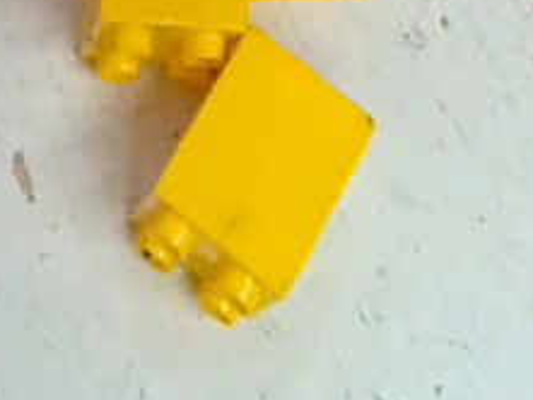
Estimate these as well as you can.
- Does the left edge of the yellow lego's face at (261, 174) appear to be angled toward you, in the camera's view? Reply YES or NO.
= YES
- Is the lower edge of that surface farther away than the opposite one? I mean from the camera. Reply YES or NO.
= NO
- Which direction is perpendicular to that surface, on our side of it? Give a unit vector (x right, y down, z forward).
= x=0.23, y=-0.16, z=-0.96
